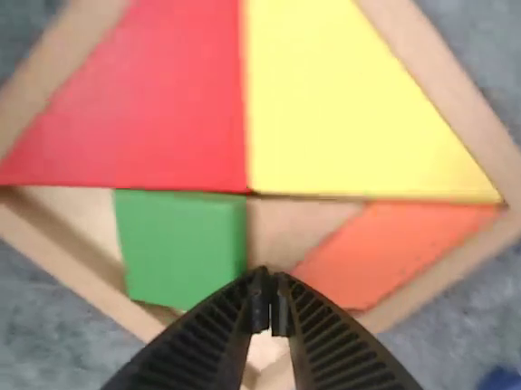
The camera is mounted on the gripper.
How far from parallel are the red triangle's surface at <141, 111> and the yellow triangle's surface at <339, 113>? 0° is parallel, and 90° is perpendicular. 1°
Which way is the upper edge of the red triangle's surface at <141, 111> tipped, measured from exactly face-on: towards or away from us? towards us
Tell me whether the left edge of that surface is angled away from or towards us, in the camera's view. away from us
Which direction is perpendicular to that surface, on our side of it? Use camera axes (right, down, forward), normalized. (-0.08, 0.32, -0.95)
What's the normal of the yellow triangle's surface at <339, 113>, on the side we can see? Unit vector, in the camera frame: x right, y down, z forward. (-0.06, 0.32, -0.95)
